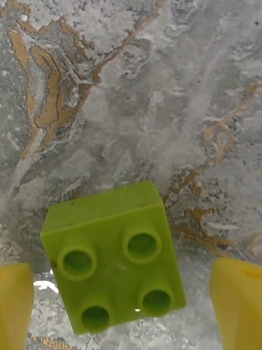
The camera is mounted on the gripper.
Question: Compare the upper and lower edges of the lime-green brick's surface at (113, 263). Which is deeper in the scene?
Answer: lower

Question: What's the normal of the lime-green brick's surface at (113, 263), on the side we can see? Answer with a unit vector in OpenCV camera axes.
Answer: [0.09, 0.25, -0.96]

